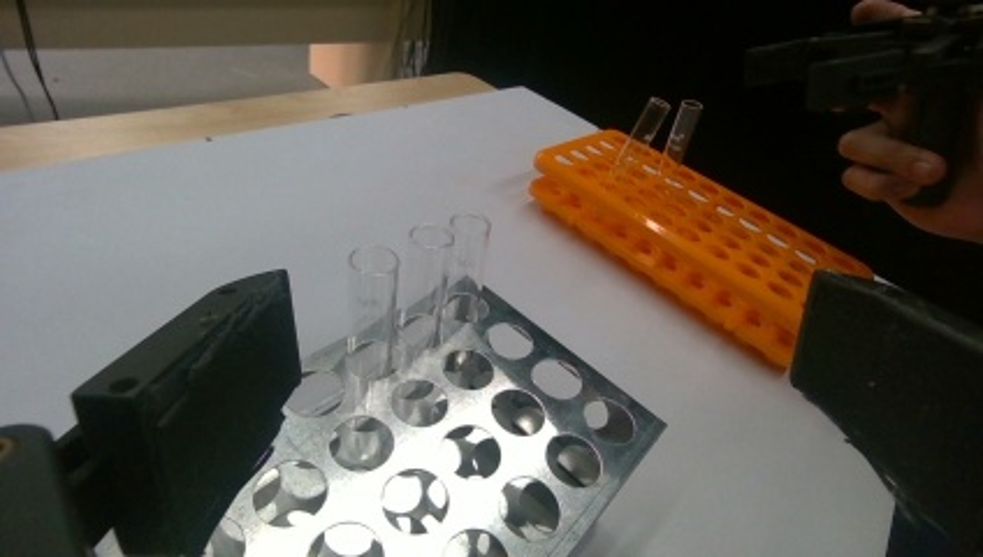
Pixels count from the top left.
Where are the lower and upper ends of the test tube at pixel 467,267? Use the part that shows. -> 461,320 and 473,213
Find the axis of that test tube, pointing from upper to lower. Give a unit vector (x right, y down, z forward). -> x=-0.11, y=0.76, z=0.64
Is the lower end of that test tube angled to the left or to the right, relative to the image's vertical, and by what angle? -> 6 deg left
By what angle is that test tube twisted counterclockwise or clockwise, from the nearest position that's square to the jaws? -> 7 deg CW
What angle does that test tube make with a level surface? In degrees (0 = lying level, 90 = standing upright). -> 84 deg
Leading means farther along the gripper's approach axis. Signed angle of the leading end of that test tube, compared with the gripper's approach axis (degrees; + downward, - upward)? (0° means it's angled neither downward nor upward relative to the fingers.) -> 67
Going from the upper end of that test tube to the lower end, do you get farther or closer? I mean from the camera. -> farther
